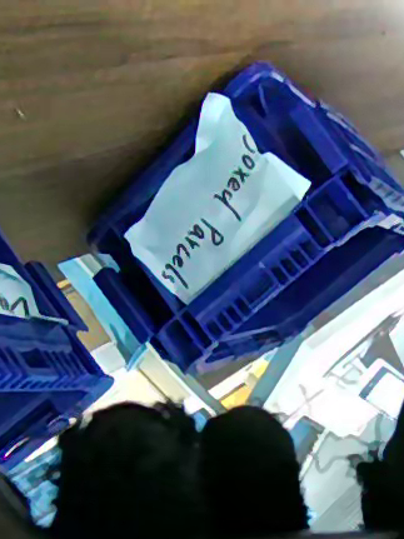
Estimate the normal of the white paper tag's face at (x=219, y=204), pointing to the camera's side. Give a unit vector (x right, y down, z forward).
x=-0.38, y=0.18, z=-0.91

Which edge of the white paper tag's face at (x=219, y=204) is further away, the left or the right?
Left

